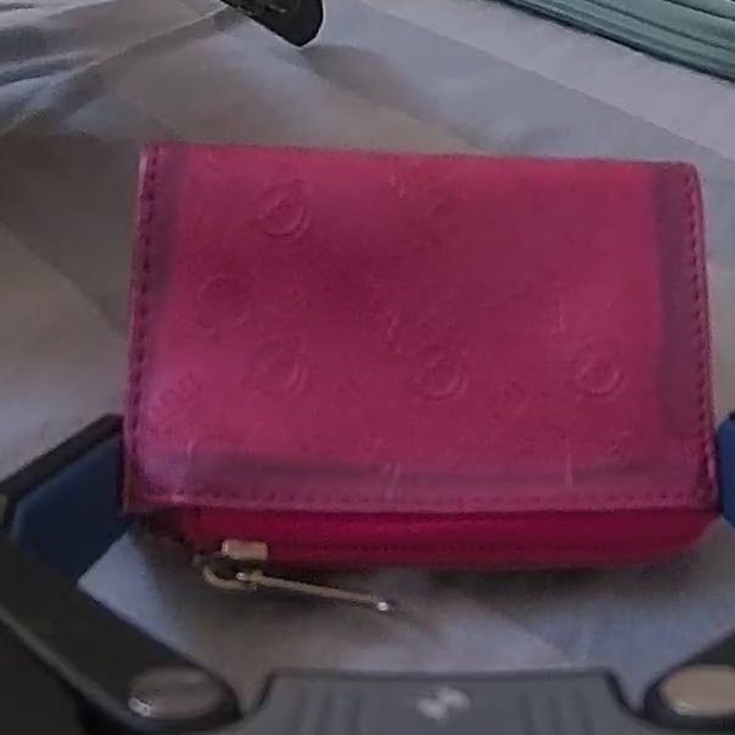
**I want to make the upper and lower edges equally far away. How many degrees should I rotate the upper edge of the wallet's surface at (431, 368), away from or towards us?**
Turn it 12 degrees towards us

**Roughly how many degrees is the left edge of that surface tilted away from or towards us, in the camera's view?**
4 degrees towards

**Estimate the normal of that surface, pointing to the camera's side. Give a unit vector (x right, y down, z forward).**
(0.01, -0.21, -0.98)

